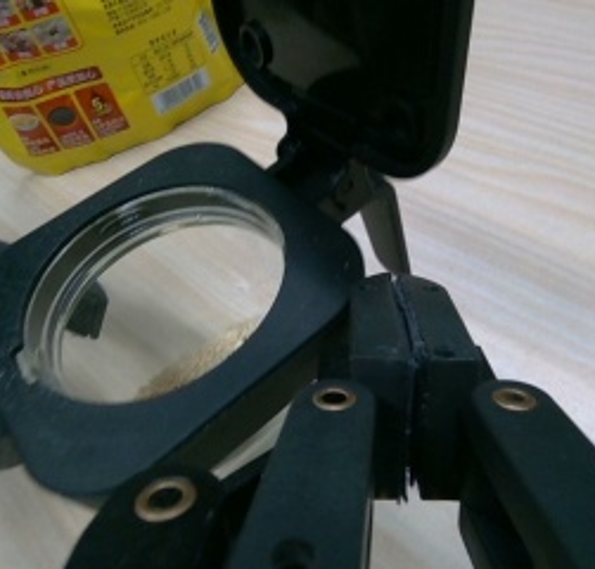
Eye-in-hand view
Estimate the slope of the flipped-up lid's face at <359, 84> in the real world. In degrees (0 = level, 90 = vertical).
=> 84 deg
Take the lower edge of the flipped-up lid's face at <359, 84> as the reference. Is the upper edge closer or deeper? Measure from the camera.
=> closer
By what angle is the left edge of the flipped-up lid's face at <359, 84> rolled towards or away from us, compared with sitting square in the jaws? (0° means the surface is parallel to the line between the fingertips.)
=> 43 deg away
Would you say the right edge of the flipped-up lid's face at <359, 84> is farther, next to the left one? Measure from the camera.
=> no
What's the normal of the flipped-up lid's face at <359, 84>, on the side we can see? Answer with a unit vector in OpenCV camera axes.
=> [-0.72, 0.57, -0.39]
